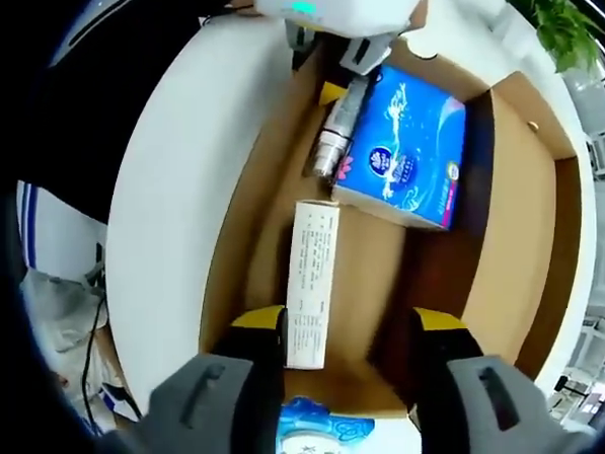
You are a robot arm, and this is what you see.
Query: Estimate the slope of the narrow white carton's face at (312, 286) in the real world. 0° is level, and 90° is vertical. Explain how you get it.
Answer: Normal (right, down, forward): (-0.04, -0.06, -1.00)
Up: (-0.05, -0.04, -1.00)
Result: 1 degree.
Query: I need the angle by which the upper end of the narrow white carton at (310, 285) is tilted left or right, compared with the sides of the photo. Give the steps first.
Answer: Ends: upper (318, 201); lower (305, 369)
Result: 4 degrees right.
